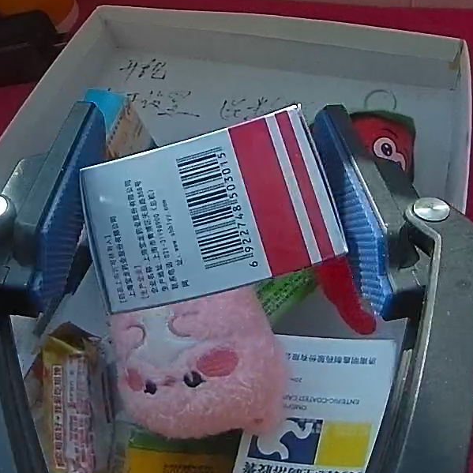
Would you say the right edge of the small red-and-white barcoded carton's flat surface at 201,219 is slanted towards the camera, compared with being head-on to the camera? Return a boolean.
true
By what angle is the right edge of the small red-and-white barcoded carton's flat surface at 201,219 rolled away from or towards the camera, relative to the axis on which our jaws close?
towards by 12 degrees
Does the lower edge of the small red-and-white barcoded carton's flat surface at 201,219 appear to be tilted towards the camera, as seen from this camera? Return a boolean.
true
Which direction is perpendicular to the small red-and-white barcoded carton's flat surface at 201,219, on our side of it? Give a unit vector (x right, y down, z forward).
[-0.15, -0.16, -0.98]
